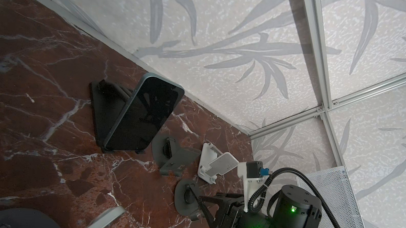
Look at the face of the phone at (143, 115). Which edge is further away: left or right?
the right edge
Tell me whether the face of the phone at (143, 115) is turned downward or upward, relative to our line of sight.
downward
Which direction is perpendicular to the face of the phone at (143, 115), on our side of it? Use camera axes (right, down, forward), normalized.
(0.47, 0.67, -0.57)
